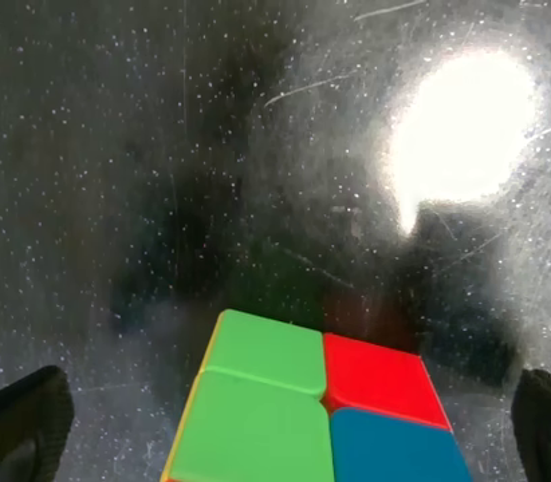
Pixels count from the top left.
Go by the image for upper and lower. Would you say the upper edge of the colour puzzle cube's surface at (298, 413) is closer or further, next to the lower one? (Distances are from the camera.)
further

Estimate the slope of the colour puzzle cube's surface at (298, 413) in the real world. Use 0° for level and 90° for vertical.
86 degrees

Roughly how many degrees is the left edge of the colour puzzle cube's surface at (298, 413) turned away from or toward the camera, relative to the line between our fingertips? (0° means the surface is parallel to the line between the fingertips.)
13 degrees toward the camera

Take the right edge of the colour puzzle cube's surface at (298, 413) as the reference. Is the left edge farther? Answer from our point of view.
no

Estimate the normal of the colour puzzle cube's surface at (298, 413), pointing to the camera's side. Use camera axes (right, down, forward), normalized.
x=0.24, y=-0.90, z=-0.36

